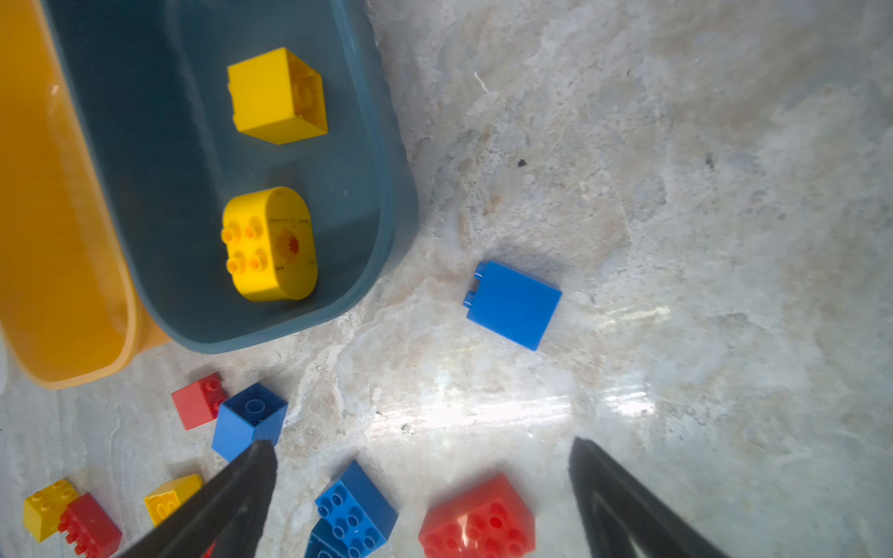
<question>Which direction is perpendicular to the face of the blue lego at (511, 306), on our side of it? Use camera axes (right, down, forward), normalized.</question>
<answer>[-0.25, 0.15, -0.96]</answer>
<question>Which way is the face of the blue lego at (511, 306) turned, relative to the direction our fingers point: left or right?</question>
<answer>left</answer>
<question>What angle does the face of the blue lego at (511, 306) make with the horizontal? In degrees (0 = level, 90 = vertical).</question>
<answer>1°</answer>
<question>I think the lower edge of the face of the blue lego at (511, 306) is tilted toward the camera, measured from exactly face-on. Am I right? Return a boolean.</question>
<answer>false</answer>
